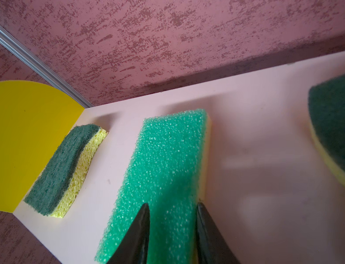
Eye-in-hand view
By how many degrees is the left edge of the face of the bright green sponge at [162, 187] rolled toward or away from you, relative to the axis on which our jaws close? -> 25° away from me
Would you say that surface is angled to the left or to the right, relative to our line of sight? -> to the left
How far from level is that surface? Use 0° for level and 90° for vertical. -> 3°
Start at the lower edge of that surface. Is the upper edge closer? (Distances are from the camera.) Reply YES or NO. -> NO
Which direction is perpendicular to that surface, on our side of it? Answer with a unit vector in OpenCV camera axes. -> (-0.41, -0.57, -0.71)
